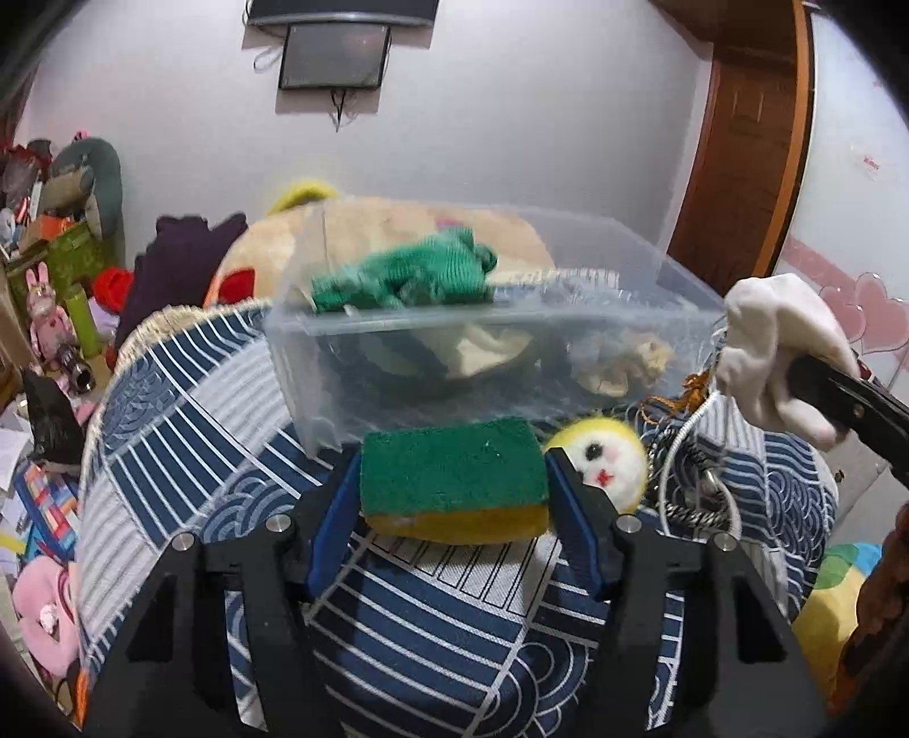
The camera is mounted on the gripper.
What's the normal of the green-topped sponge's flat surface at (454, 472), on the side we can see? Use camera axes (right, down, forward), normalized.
(-0.03, -0.69, -0.73)
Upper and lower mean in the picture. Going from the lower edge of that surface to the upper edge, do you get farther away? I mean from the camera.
yep
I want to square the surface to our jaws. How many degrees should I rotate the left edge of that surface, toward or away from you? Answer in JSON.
{"turn": "toward", "degrees": 3}
